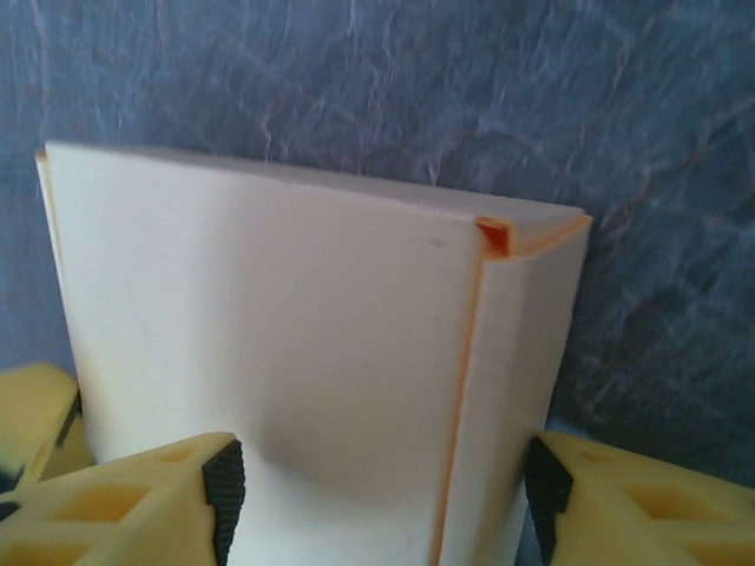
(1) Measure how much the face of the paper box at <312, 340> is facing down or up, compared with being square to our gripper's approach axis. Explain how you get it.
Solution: Normal (right, down, forward): [-0.56, 0.23, -0.80]
Fingers: [0.01, -0.44, 0.90]
Result: 11 degrees up
